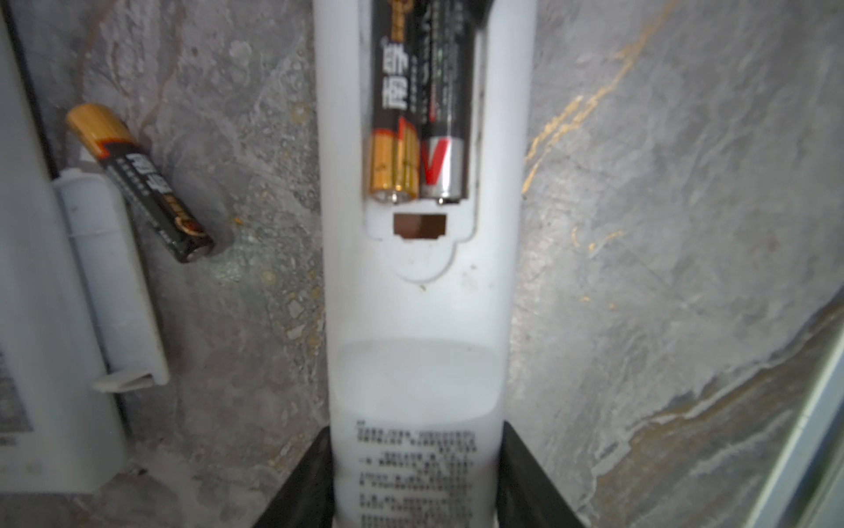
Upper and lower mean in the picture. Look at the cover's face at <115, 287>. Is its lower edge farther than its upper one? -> Yes
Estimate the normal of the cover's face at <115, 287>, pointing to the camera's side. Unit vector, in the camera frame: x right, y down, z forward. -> (-0.02, 0.20, -0.98)
